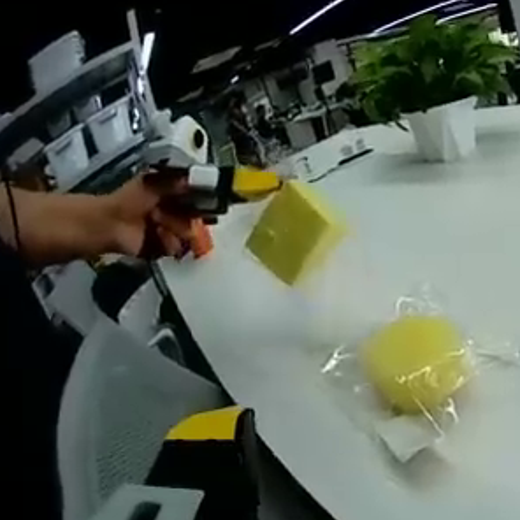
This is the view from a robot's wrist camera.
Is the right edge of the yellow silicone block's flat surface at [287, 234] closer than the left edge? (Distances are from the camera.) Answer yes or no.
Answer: yes
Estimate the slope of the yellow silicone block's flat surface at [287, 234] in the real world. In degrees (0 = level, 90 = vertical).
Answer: 63 degrees
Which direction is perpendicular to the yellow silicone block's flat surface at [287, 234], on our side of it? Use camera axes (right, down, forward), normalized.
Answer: (-0.61, 0.10, -0.79)
